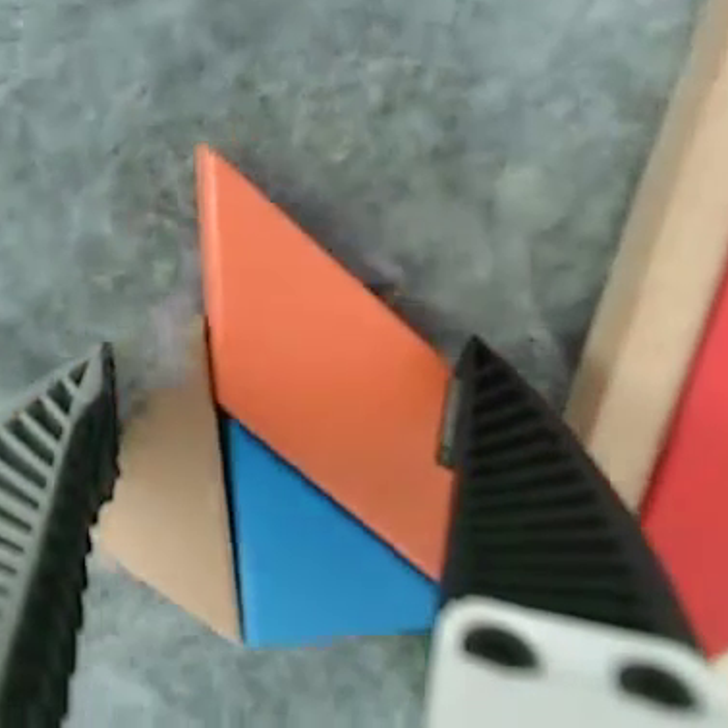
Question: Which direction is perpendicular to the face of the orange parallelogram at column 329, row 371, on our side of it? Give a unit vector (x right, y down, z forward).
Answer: (0.17, 0.18, -0.97)

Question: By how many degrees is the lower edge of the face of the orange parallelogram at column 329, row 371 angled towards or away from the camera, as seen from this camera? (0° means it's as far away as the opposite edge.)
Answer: 11° away

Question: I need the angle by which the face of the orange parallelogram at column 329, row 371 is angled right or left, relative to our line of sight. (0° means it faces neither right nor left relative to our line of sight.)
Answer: 8° right

